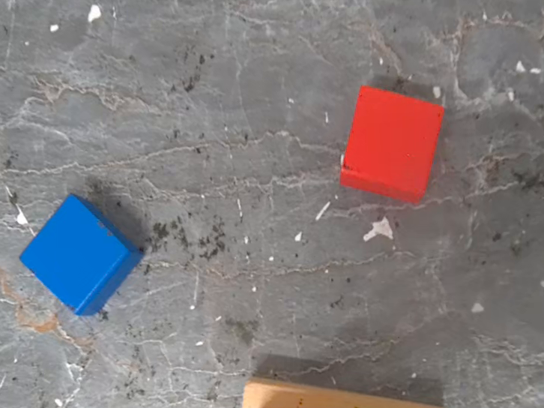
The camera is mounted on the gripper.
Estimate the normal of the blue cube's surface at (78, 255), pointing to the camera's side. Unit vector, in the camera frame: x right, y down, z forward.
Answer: [-0.12, -0.21, -0.97]
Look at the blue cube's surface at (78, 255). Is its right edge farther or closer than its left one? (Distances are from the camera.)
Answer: Closer.
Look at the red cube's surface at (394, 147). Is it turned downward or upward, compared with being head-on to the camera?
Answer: Upward.
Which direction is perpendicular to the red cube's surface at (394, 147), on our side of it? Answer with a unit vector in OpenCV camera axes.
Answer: [-0.12, -0.21, -0.97]
